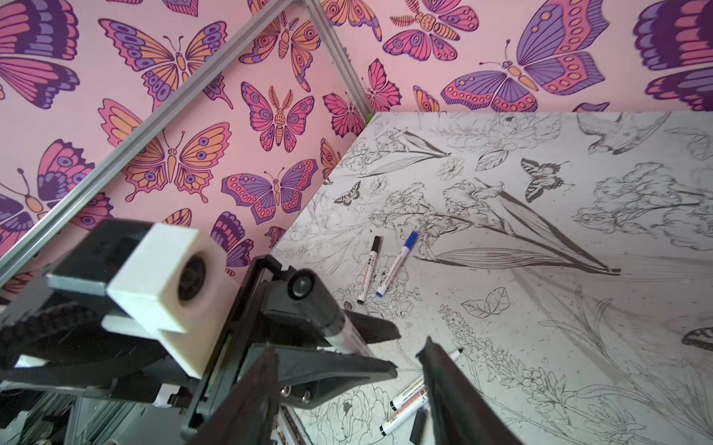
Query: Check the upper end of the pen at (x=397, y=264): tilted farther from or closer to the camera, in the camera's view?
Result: Farther from the camera.
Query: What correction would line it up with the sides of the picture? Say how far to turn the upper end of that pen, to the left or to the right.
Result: Turn it 30 degrees to the left.
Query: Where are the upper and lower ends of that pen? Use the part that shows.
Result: (x=416, y=232) and (x=378, y=296)
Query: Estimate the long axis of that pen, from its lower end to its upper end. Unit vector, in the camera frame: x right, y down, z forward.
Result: (0.56, -0.79, 0.24)
